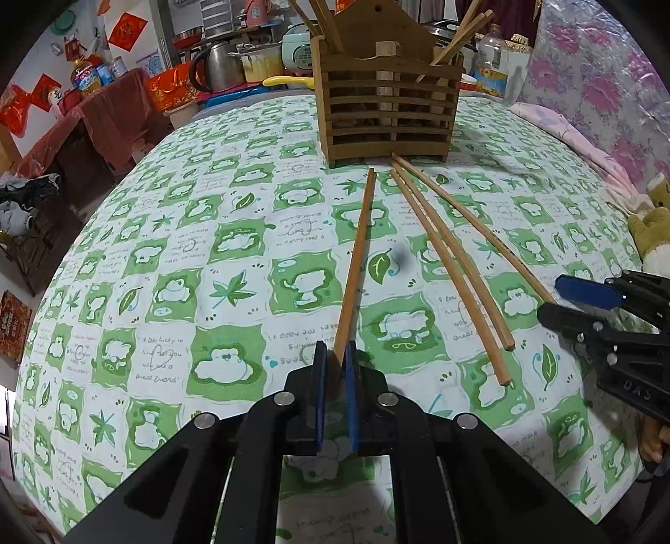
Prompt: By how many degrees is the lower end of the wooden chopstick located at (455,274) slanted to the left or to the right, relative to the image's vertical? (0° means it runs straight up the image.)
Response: to the right by 28 deg

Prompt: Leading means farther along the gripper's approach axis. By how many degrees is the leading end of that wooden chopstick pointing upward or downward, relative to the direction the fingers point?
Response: upward by 38 deg

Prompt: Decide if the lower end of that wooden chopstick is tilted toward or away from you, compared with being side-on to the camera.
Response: toward me

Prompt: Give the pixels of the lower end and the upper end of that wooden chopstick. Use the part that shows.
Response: (505,385) and (390,170)

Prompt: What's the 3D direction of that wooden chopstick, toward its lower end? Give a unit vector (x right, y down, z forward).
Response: x=0.18, y=0.76, z=-0.62

